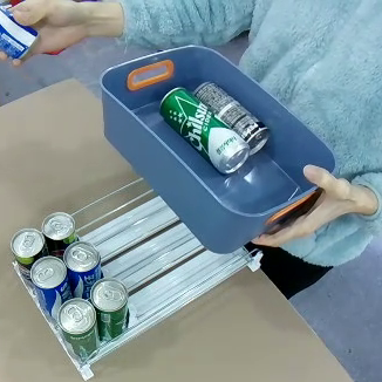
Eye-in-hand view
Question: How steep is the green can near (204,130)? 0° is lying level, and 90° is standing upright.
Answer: 1°

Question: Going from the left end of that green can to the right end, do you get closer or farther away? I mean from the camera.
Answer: Closer

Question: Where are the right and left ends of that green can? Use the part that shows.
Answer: (243,164) and (164,97)

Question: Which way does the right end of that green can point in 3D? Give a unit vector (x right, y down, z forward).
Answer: [0.65, 0.65, -0.38]

